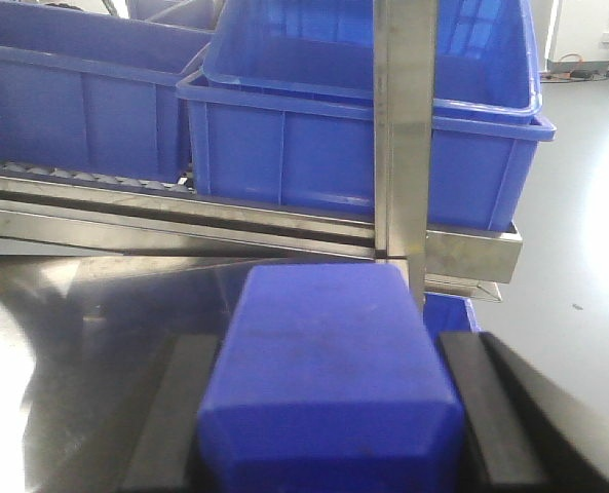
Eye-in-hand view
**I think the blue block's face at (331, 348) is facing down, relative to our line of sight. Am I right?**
no

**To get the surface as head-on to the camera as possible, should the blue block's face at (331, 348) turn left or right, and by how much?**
turn it 3 degrees right

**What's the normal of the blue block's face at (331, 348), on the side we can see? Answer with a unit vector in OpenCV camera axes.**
(-0.05, -0.92, -0.39)

